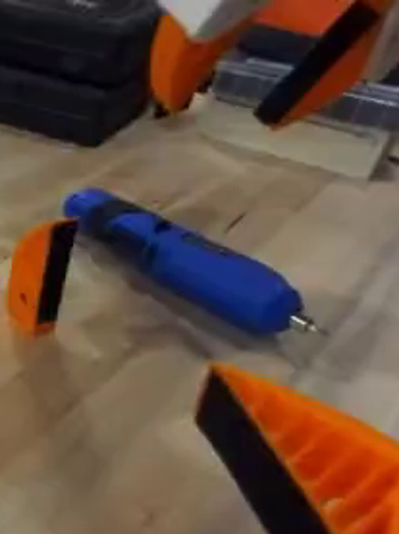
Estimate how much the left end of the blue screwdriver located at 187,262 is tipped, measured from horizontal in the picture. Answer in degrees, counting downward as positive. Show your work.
Ends: left 68,197; right 319,335
Result: -29
